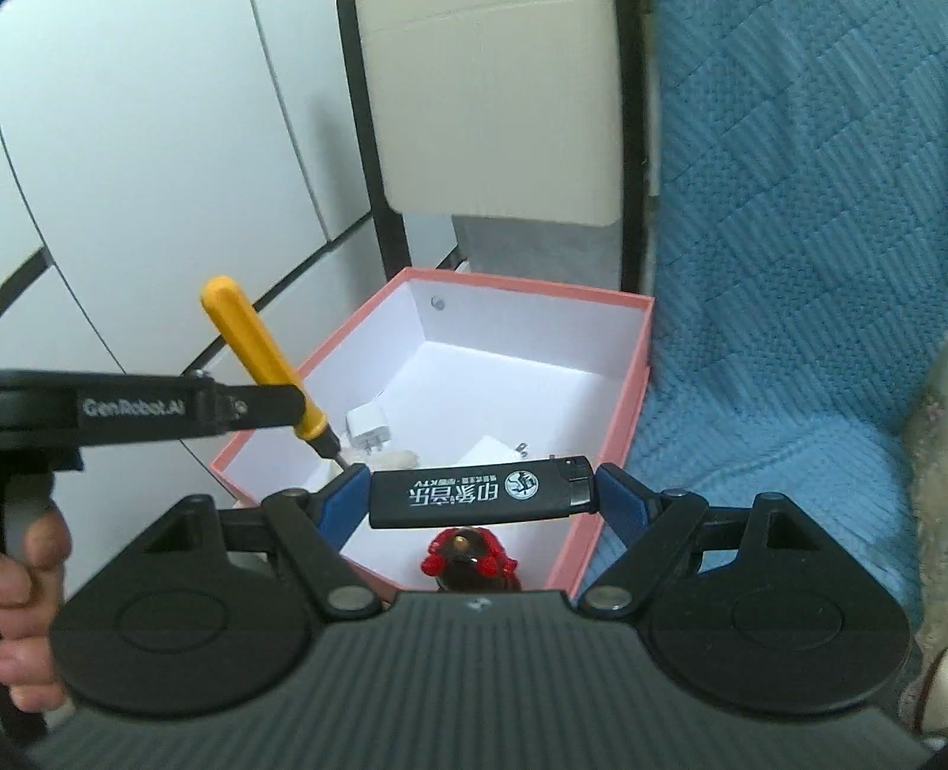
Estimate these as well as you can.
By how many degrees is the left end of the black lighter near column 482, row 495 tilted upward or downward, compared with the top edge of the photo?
downward by 5°

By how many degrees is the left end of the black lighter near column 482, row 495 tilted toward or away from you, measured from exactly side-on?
toward me by 2°

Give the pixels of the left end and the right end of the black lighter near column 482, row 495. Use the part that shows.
column 367, row 503 and column 596, row 481

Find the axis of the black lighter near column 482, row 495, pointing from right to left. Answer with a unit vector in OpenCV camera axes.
[-1.00, 0.08, -0.04]

